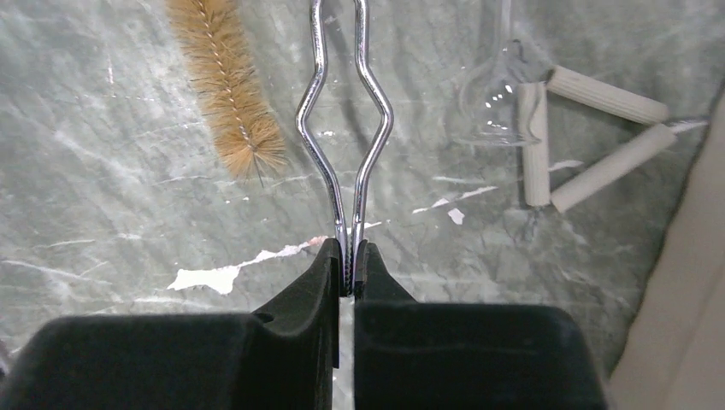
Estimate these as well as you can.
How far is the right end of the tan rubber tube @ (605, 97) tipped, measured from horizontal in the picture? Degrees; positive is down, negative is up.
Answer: 20
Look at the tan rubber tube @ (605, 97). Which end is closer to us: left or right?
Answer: left
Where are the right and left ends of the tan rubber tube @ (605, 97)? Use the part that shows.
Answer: (666, 119) and (550, 77)
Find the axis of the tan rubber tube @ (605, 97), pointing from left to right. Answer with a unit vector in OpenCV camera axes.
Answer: (0.95, 0.29, 0.07)
